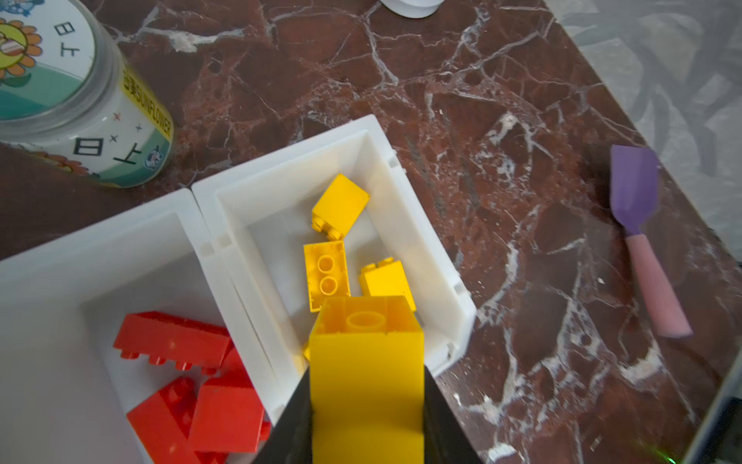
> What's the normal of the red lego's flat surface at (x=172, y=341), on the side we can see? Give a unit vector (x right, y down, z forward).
[0.21, -0.20, -0.96]
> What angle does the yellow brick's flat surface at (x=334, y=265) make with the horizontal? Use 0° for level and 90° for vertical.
4°
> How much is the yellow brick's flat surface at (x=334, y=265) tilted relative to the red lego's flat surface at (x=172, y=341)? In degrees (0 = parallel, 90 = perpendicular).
3°
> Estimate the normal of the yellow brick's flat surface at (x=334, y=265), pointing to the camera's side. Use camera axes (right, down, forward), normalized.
[0.16, -0.17, -0.97]
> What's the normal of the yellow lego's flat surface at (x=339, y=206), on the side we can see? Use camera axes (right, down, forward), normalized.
[0.22, -0.18, -0.96]
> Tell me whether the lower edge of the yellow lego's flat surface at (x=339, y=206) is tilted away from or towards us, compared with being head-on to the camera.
Towards us
